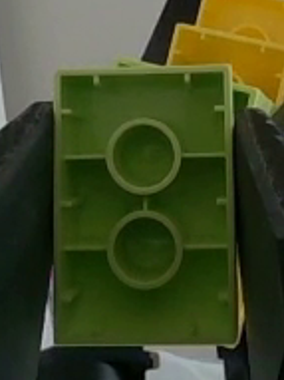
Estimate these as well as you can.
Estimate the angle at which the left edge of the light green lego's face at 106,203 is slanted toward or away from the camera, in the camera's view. 9° away
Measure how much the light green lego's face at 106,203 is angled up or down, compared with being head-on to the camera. 6° up
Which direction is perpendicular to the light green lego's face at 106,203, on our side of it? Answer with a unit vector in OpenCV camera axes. x=-0.11, y=-0.11, z=-0.99
